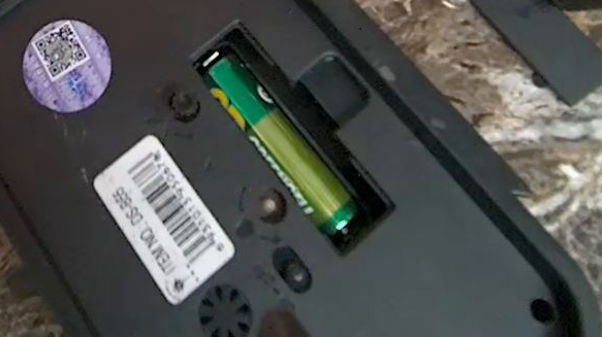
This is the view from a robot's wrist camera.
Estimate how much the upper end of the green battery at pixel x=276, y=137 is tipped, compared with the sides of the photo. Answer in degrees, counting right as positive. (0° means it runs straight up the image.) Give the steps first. Ends: upper x=210, y=53; lower x=348, y=229
Result: -38
